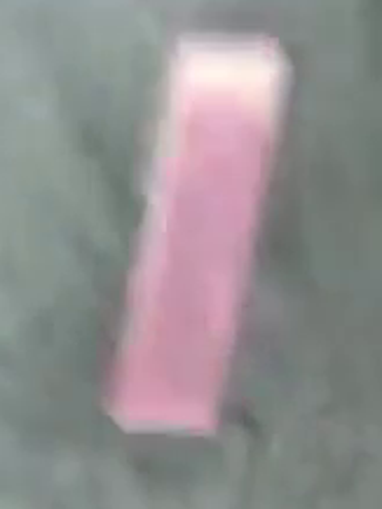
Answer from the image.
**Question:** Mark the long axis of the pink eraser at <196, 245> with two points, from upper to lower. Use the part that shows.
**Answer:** <239, 33> and <158, 435>

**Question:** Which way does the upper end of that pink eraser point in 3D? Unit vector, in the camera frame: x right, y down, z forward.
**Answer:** (0.16, -0.99, 0.01)

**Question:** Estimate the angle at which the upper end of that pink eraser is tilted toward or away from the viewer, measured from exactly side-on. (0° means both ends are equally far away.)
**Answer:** 1° away

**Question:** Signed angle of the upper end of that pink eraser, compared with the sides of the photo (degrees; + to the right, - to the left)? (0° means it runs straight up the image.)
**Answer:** 11

